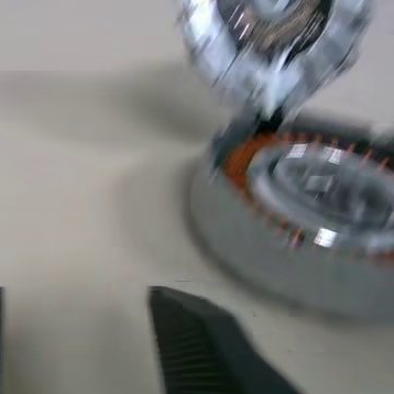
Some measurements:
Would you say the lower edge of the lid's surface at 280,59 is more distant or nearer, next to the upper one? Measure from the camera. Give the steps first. Normal (right, down, forward): (0.51, -0.11, -0.85)
Result: nearer
